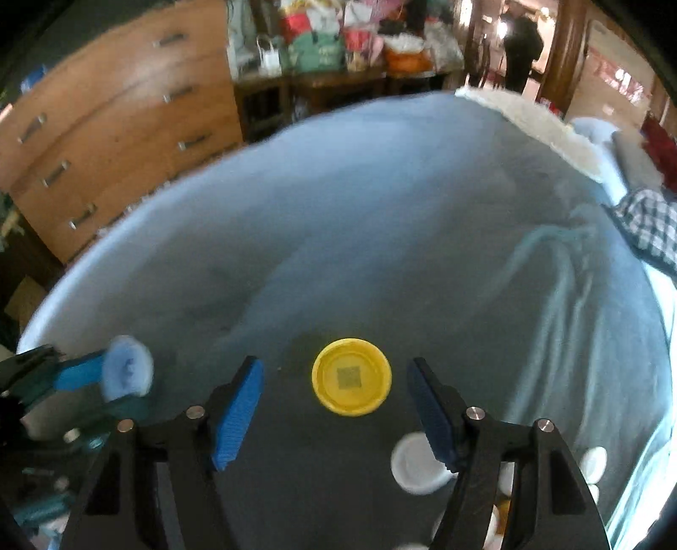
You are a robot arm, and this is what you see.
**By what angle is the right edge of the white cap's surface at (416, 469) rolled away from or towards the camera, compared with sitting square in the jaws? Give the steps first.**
Normal (right, down, forward): [-0.32, -0.32, -0.89]
Line between the fingertips: [1.00, 0.00, 0.02]
Result: 20 degrees towards

